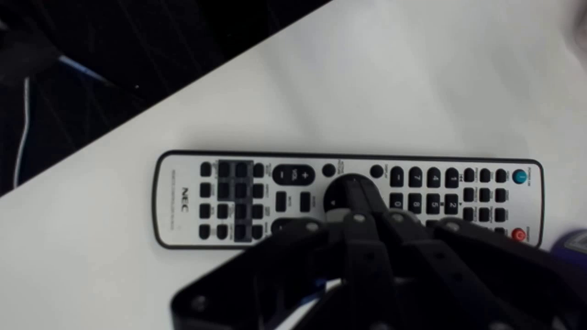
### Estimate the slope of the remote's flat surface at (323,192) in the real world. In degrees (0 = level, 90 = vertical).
2°

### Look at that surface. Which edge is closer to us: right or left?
left

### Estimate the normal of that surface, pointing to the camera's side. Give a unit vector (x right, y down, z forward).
x=0.11, y=0.00, z=-0.99

